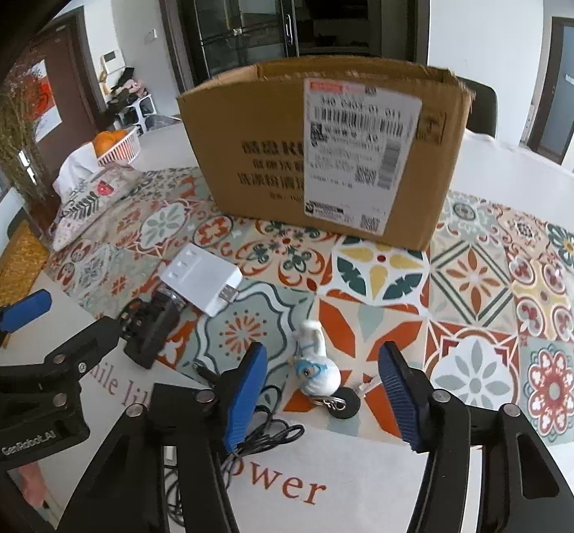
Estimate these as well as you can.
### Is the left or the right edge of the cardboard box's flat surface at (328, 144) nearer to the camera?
right

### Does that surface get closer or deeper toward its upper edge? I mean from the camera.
closer

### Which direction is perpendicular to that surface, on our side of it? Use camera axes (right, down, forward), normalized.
[-0.39, 0.77, -0.50]

